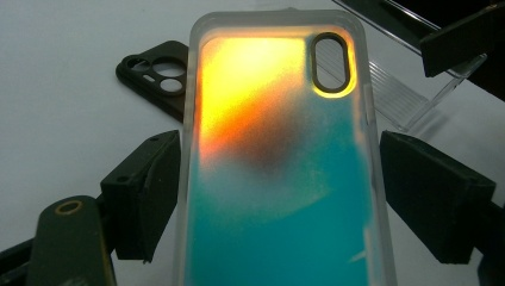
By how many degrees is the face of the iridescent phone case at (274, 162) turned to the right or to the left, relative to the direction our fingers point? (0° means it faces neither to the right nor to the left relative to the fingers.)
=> 3° left.
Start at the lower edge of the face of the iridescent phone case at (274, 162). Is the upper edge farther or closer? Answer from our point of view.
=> Farther.
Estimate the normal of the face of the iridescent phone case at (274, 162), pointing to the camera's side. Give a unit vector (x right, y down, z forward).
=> x=-0.04, y=-0.28, z=-0.96
